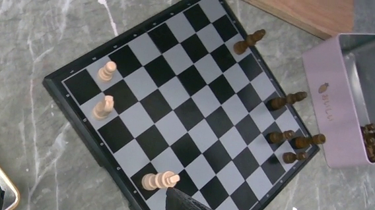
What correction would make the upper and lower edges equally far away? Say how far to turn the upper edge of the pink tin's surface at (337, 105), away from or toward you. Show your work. Normal (right, down, forward): [-0.80, 0.03, -0.61]
Result: turn it 1 deg away from me
